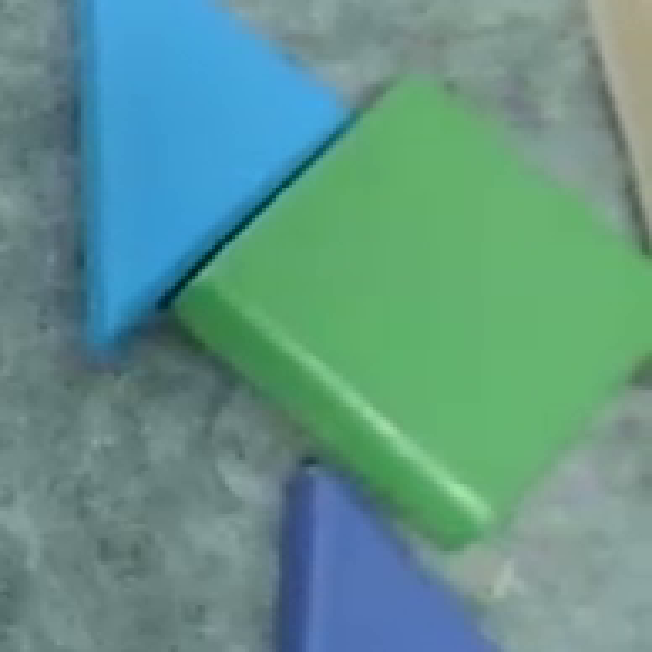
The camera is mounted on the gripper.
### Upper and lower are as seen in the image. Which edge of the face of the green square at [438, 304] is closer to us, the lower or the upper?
Lower.

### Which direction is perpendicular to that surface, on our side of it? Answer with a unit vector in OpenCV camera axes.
(0.41, -0.39, -0.82)

